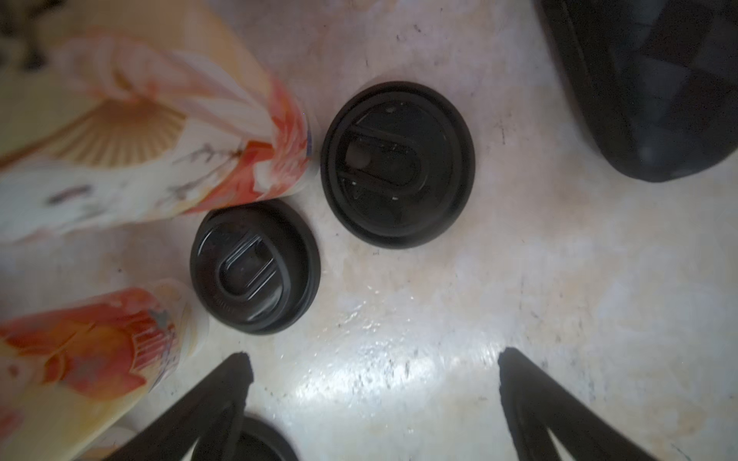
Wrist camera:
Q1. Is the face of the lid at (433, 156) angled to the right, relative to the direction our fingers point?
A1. No.

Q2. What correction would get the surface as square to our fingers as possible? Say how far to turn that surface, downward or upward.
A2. Turn it downward by 20°.

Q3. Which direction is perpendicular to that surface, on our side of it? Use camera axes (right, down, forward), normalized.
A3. [-0.15, 0.12, -0.98]

